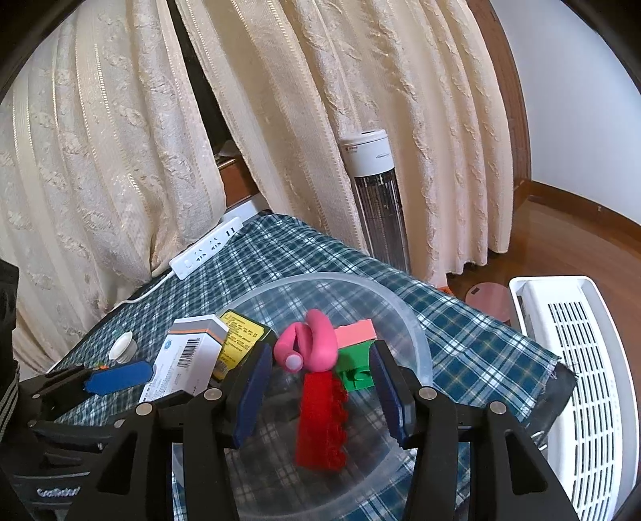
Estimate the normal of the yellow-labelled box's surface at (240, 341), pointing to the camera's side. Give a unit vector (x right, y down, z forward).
[-0.23, -0.79, -0.57]
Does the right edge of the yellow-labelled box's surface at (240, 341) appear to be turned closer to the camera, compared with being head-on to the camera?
yes
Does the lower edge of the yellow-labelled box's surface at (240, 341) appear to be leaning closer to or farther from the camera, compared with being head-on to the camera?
closer
